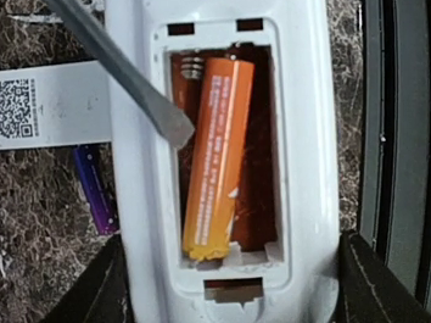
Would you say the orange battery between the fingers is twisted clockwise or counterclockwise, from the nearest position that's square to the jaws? Clockwise.
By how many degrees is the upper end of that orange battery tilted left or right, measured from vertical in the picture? Right by 7°.
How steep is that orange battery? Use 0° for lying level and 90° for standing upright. 6°.
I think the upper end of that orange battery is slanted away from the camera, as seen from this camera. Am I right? No.
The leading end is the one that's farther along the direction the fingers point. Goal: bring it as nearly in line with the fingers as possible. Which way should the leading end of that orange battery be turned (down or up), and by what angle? Turn it down by 60°.
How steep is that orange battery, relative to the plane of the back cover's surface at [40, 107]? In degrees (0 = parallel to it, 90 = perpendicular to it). 6°.
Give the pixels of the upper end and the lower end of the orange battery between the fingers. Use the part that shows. [230, 57] and [205, 262]
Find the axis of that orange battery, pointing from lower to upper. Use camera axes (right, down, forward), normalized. x=0.12, y=-0.97, z=-0.21
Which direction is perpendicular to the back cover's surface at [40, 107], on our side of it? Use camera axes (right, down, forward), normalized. x=0.07, y=0.12, z=-0.99
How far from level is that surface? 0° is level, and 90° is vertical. 1°.
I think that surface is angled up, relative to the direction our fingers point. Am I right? Yes.
